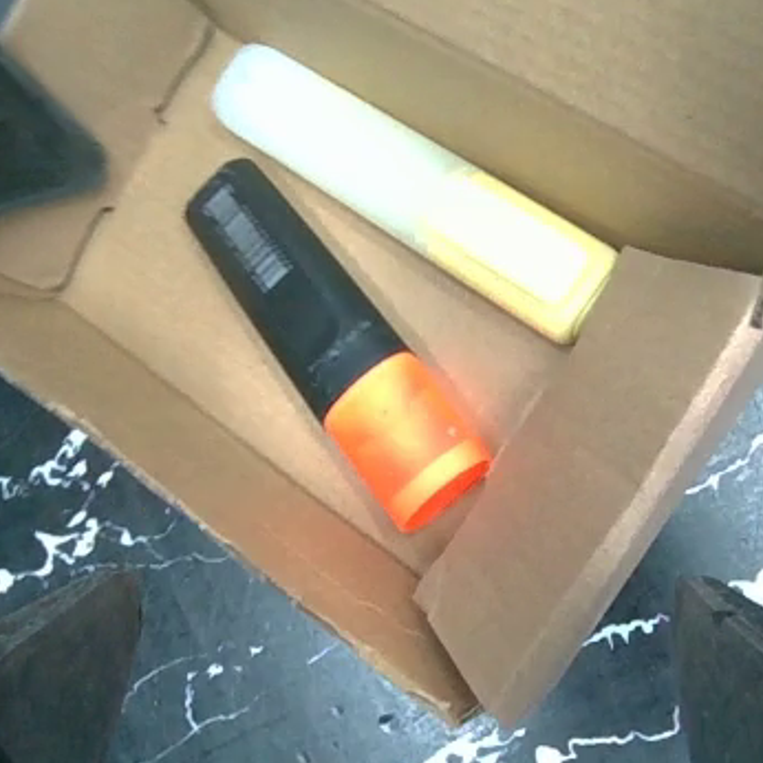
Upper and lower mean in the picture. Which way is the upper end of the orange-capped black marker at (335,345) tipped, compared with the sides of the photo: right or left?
Left
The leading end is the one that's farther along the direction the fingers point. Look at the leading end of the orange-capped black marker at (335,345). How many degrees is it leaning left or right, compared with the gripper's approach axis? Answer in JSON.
{"direction": "left", "degrees": 33}
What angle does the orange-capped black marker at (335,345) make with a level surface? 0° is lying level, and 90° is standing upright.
15°
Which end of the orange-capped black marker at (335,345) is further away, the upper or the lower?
Upper
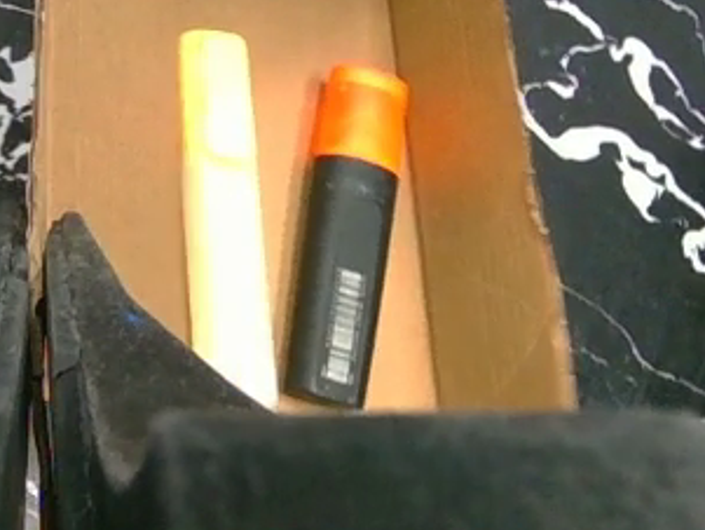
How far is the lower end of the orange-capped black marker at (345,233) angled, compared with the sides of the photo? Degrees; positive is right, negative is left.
-7
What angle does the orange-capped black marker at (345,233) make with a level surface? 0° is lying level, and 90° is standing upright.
1°
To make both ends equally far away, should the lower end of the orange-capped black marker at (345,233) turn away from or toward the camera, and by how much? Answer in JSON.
{"turn": "away", "degrees": 18}
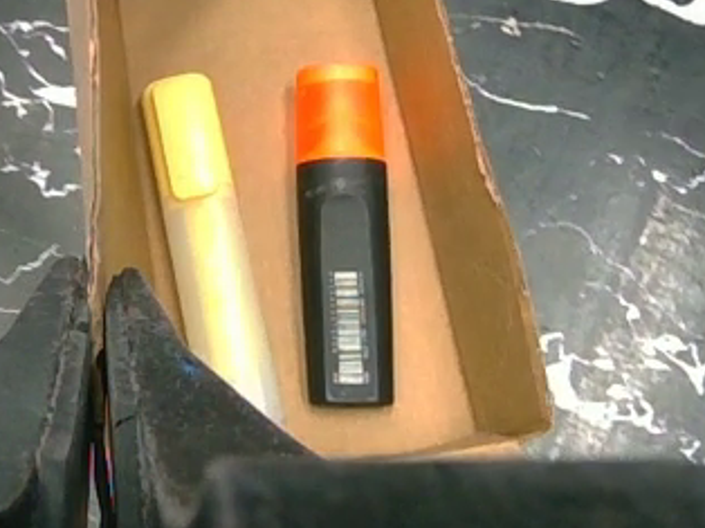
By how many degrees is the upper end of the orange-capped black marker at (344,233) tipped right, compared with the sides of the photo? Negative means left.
-5
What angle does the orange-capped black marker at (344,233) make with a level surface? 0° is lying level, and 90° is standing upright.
2°
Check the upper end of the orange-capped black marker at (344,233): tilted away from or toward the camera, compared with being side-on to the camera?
Away
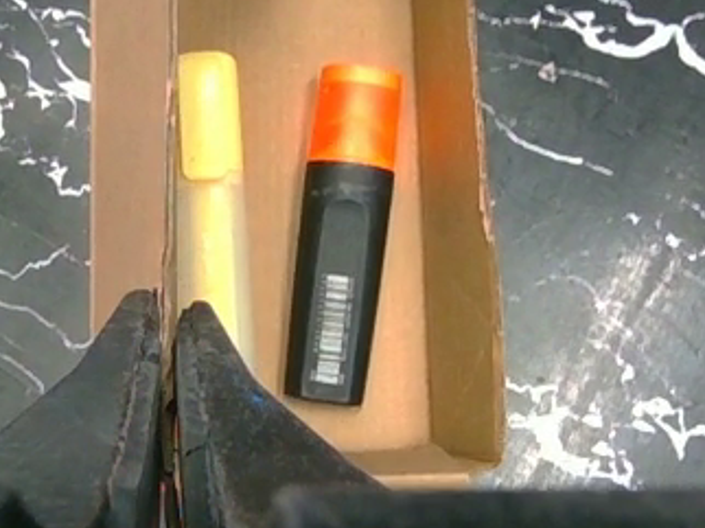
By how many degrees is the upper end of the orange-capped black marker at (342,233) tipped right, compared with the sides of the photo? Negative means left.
6
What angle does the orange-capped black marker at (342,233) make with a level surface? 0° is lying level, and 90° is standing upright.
5°
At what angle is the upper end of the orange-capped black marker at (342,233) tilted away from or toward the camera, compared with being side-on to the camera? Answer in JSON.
{"direction": "away", "degrees": 6}
